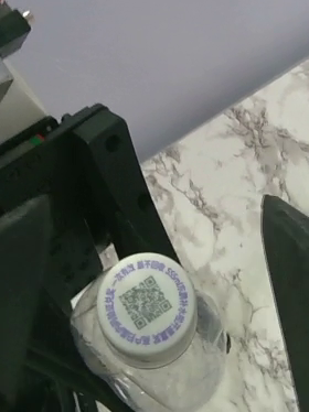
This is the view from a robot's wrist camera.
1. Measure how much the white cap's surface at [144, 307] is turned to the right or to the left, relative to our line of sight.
3° to the left
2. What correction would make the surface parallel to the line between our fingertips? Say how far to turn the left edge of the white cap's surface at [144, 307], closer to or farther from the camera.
turn it 1° farther from the camera
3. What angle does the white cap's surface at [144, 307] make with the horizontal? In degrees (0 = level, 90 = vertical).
26°
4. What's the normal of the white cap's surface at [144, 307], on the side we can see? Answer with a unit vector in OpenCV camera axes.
[-0.03, -0.35, -0.94]
